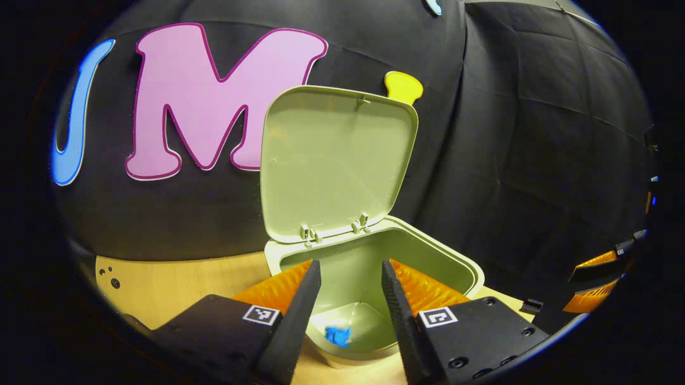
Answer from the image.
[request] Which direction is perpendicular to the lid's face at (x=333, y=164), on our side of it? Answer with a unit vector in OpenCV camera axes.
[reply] x=0.55, y=0.44, z=-0.71
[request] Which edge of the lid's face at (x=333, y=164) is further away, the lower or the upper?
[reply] the lower edge
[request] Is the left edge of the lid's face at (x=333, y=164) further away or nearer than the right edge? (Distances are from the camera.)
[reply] nearer
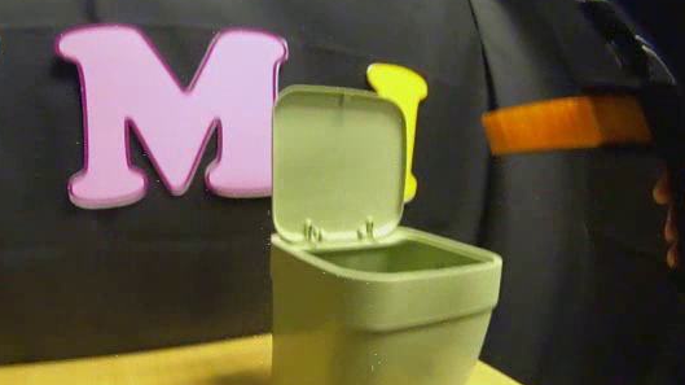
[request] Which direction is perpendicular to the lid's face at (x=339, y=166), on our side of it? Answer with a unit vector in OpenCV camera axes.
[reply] x=0.59, y=0.12, z=-0.80
